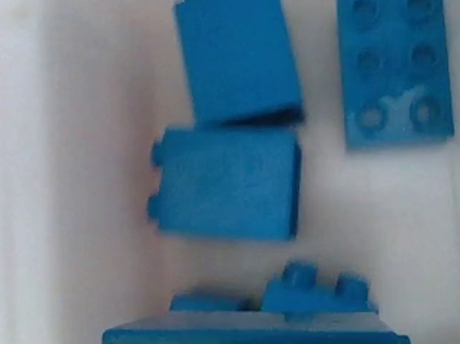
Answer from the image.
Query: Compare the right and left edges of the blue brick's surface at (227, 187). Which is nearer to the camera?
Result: right
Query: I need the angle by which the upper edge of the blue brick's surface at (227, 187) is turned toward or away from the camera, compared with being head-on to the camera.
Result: away by 2°
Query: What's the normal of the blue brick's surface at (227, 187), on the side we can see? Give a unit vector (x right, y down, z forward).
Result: x=-0.21, y=-0.05, z=-0.98
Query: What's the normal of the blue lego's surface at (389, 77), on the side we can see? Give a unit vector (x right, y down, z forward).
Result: x=-0.24, y=-0.04, z=-0.97
